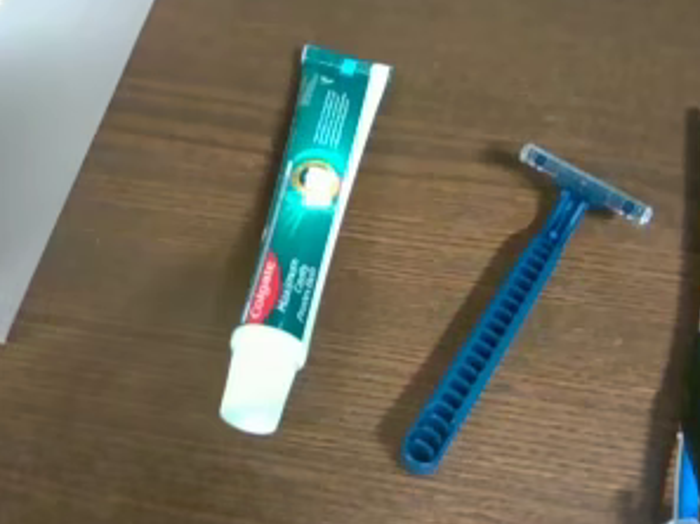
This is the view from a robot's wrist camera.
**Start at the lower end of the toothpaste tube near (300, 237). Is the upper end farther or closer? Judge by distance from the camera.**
farther

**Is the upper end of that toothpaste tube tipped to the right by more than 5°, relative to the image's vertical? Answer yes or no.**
yes

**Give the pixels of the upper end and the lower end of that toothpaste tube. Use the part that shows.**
(344, 54) and (252, 433)

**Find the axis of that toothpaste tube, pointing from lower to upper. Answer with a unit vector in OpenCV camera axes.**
(0.16, -0.83, 0.54)

